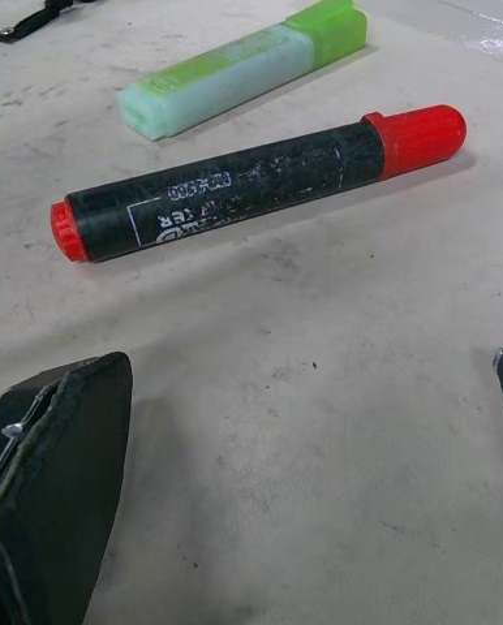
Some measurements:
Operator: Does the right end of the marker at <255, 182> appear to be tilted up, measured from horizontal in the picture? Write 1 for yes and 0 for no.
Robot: 1
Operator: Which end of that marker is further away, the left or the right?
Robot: Right
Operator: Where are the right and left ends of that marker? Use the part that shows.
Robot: <465, 125> and <55, 238>
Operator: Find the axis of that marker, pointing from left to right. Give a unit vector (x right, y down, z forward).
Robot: (0.92, -0.32, 0.23)
